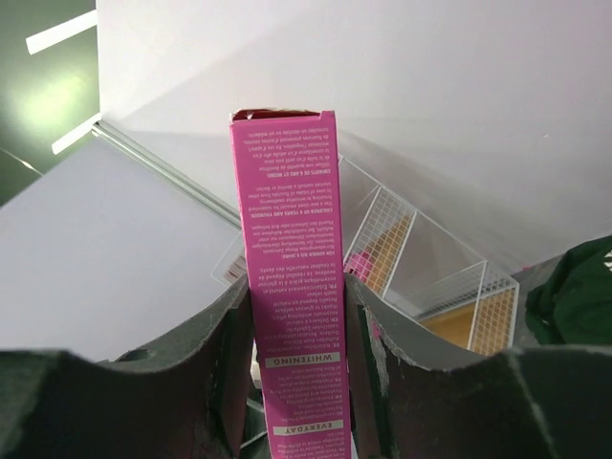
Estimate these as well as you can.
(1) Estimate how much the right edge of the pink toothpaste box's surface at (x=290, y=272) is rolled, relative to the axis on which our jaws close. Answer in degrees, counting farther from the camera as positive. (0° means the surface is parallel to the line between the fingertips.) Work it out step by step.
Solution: Normal (right, down, forward): x=0.04, y=0.26, z=-0.97
Line between the fingertips: x=1.00, y=-0.01, z=0.01
Result: 2
